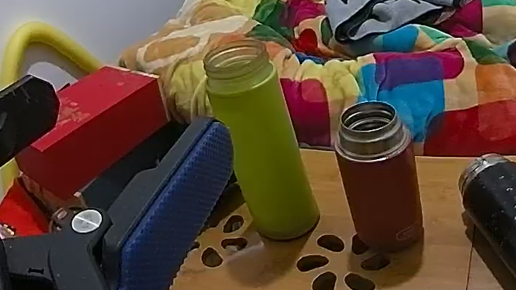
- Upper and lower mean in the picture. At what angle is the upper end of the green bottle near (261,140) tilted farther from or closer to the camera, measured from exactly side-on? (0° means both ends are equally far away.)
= 33° closer to the camera.
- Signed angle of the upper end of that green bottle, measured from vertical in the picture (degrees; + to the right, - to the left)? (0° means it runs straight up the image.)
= -18
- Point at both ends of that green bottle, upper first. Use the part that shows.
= (232,41) and (296,237)
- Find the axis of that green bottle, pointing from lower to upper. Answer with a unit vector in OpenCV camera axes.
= (-0.26, -0.81, -0.52)
